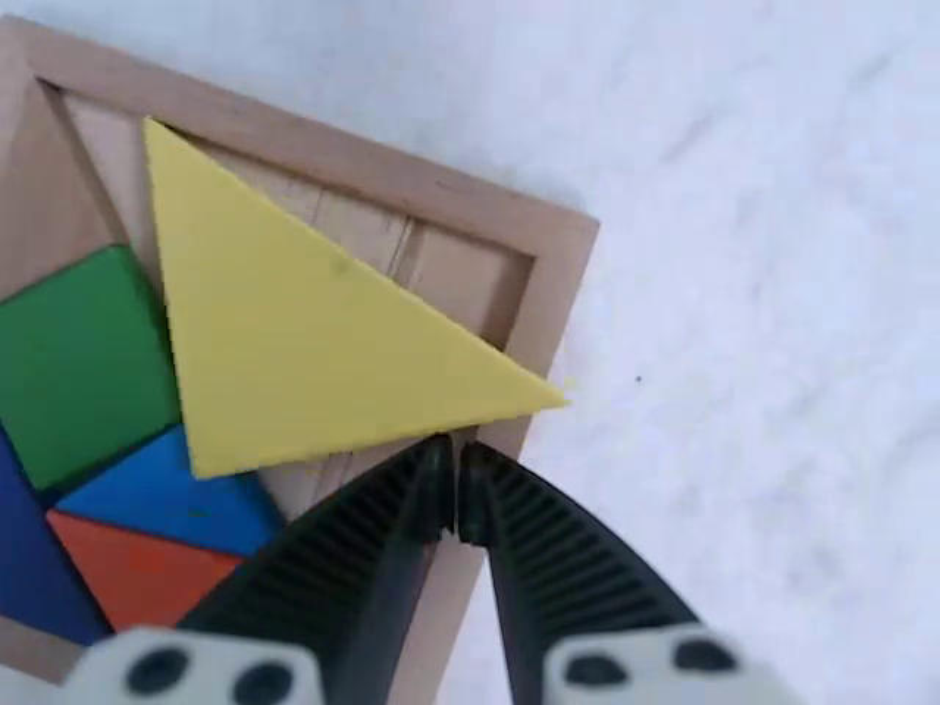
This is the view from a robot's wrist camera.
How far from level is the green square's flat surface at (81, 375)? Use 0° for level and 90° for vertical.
0°
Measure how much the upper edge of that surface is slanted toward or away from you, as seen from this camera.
7° toward me
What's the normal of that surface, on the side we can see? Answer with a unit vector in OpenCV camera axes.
(-0.04, 0.07, -1.00)
